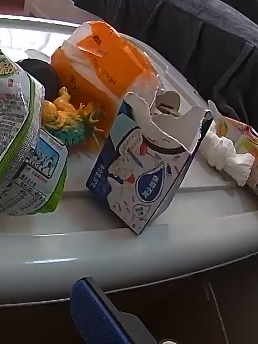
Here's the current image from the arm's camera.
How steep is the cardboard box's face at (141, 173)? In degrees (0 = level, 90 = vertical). 84 degrees
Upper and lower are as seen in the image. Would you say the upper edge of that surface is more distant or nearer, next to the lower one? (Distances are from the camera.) Nearer
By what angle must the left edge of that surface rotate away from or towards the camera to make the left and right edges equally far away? Turn it 27 degrees towards the camera
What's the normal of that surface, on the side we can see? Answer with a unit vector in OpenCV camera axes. [-0.48, 0.26, -0.84]
